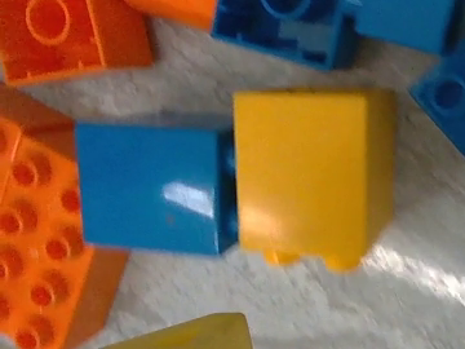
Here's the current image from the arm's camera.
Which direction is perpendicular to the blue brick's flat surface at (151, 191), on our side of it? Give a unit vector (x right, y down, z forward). [-0.48, 0.21, -0.85]
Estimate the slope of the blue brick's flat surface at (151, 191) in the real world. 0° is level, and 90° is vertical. 0 degrees.
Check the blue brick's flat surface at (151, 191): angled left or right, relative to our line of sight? Left.
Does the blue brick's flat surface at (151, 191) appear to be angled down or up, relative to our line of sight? Down.
